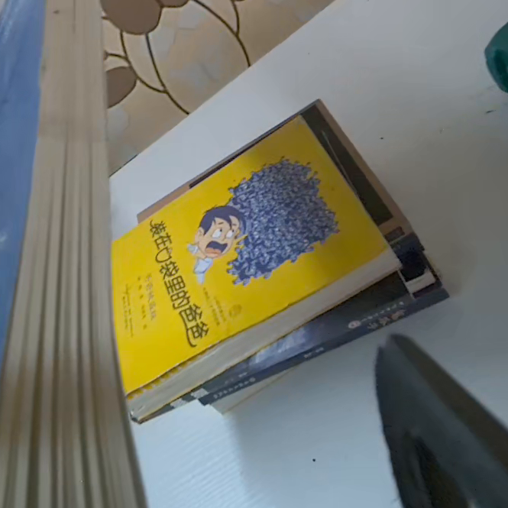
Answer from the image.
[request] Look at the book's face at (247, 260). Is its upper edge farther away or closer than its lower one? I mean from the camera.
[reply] farther away
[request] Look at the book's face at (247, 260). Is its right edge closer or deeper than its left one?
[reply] closer
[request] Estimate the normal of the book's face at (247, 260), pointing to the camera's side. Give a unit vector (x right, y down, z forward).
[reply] [-0.42, -0.54, -0.73]
